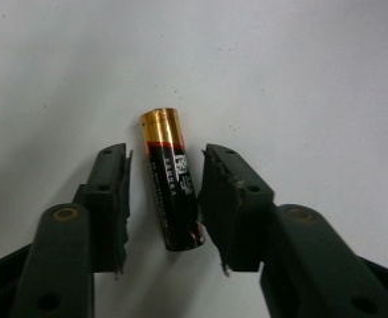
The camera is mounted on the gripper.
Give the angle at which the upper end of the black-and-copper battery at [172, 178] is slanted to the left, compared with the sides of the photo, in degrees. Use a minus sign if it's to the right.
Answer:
10
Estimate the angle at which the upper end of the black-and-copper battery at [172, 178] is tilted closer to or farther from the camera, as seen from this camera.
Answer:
farther from the camera by 1°
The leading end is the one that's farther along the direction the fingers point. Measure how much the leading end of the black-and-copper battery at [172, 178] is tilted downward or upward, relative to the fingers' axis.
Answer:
upward by 65°
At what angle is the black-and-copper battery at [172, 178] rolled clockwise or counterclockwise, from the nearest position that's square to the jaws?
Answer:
counterclockwise by 11°
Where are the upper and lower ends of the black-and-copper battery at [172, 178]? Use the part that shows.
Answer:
[159, 108] and [185, 250]
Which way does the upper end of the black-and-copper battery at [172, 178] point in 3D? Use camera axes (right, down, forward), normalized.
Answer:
[-0.18, -0.98, 0.07]
